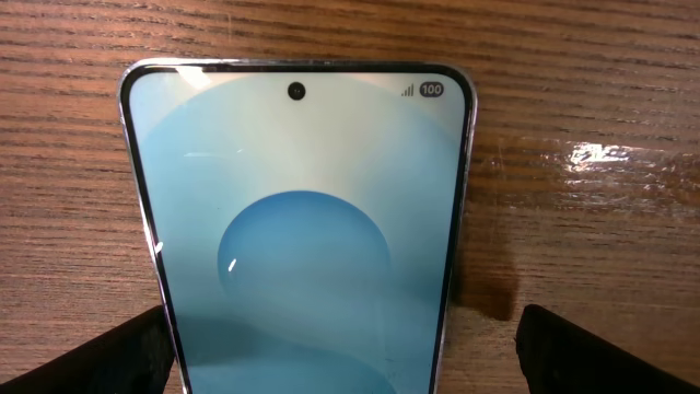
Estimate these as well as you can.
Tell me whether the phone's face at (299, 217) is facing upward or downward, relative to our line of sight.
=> downward
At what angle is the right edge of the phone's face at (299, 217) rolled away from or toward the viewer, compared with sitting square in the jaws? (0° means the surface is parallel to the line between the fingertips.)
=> 4° away from the viewer
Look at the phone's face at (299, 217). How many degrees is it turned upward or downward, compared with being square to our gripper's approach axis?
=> 6° upward
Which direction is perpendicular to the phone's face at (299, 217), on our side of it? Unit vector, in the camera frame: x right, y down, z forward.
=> [0.06, 0.33, -0.94]
